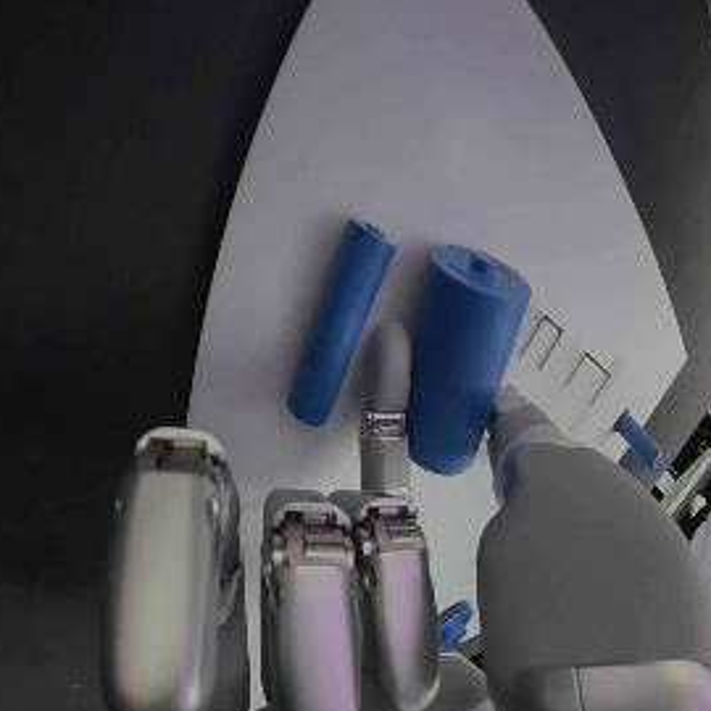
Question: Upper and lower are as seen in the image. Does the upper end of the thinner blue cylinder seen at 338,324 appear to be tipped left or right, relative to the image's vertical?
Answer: right

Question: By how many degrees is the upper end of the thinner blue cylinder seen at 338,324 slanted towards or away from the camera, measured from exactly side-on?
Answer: 20° towards

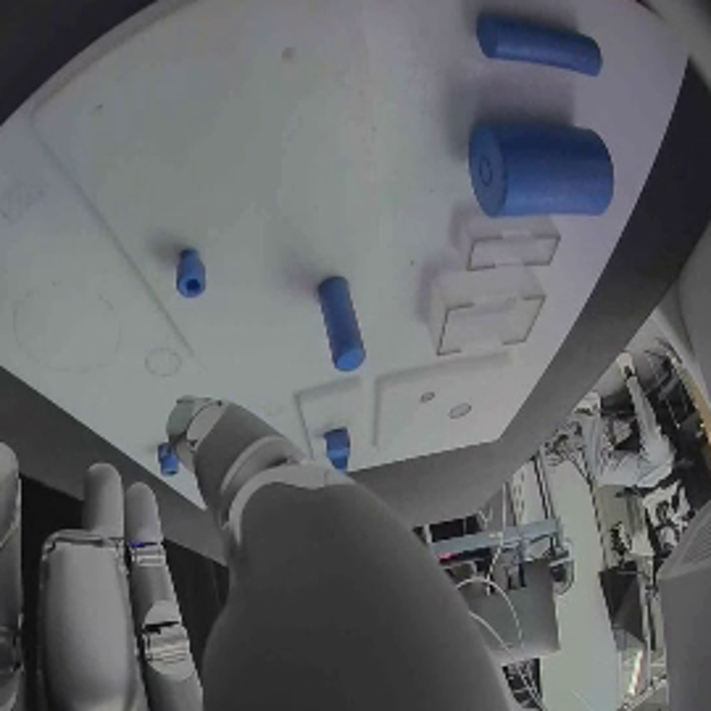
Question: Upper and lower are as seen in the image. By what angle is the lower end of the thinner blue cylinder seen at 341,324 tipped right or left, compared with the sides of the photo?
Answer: 13° right

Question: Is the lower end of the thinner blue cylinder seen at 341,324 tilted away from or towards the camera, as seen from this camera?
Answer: towards

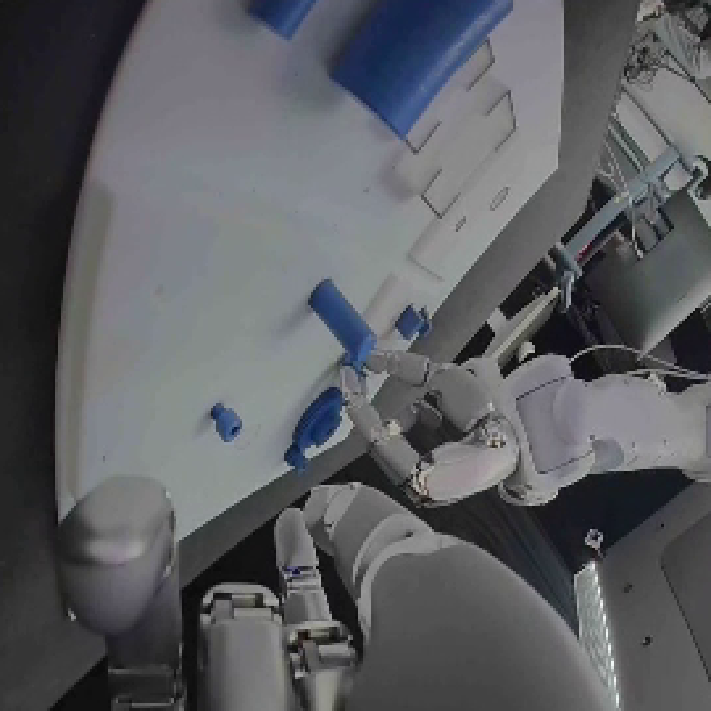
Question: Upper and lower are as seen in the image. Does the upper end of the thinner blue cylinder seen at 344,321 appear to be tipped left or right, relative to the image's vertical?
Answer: left

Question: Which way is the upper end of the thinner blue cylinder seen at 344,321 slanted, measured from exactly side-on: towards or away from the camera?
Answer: away

